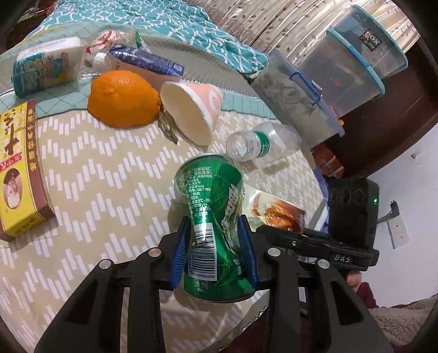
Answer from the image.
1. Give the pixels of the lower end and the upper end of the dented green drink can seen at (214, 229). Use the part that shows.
(216, 304) and (212, 153)
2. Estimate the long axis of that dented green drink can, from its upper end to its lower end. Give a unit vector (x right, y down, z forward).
x=0.03, y=0.91, z=-0.40
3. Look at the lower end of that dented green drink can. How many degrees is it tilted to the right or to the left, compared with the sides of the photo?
1 degree right.
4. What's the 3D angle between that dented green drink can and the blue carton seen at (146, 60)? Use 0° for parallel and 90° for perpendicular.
89 degrees.
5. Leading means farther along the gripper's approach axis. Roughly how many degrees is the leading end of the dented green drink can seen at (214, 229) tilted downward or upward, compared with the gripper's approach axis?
53 degrees up.
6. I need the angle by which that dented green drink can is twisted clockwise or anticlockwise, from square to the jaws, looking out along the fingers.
2 degrees anticlockwise.
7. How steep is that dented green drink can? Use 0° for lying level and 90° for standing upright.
8 degrees.
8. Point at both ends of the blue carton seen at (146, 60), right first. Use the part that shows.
(183, 74) and (109, 50)
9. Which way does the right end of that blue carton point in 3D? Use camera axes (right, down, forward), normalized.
x=0.82, y=0.22, z=0.52
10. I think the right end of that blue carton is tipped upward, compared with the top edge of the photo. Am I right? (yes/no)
No.
